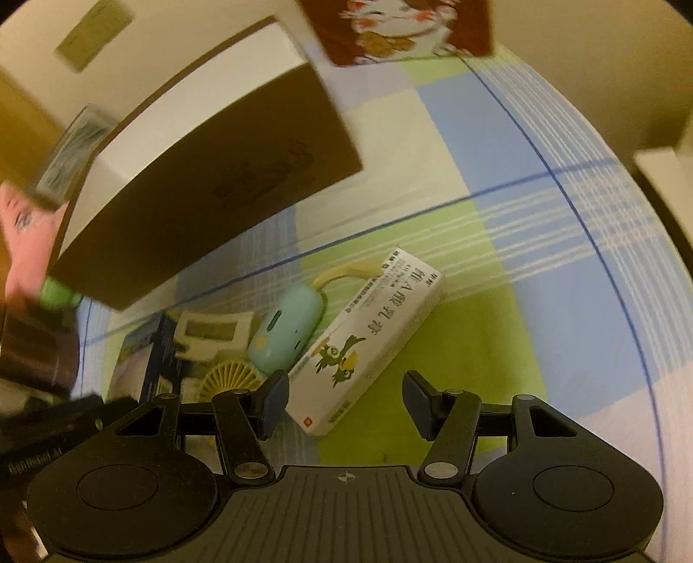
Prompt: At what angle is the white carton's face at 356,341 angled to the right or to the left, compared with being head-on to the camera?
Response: 19 degrees left

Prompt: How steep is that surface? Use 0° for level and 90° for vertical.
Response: 1 degree

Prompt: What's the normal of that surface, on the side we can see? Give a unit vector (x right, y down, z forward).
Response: [-0.34, -0.43, -0.84]

